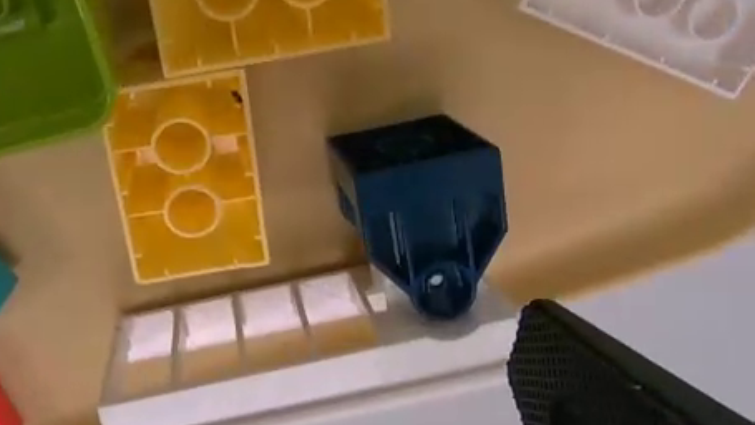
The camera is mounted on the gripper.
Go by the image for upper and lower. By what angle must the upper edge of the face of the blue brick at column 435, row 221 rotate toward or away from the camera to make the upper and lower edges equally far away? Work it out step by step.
Normal (right, down, forward): x=0.23, y=0.37, z=-0.90
Result: turn it 24° away from the camera
